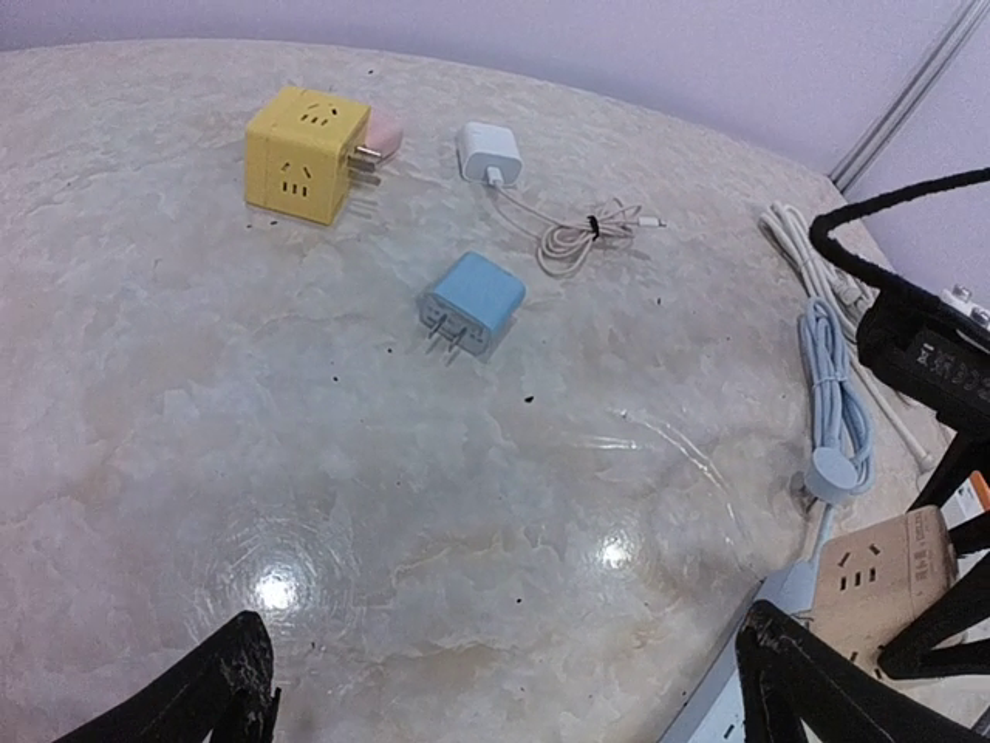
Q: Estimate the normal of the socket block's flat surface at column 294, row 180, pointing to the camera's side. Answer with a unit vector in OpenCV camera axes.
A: x=-0.13, y=0.78, z=-0.61
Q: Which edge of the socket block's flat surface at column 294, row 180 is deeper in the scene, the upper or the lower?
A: the lower edge
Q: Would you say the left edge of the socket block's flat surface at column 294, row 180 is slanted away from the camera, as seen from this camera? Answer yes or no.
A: yes
